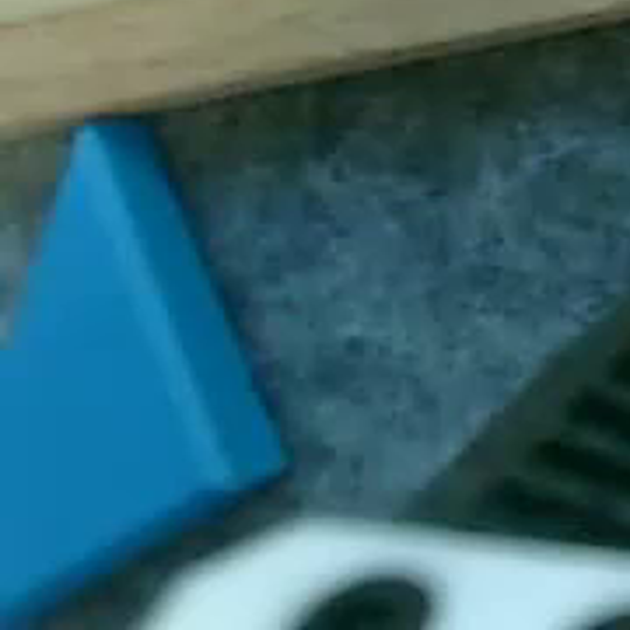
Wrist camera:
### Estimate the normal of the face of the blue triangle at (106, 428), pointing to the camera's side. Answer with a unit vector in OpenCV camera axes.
(-0.47, 0.06, -0.88)

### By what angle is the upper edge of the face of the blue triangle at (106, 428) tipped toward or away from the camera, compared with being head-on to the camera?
Toward by 7 deg

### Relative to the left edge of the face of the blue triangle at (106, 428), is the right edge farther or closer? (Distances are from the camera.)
Closer

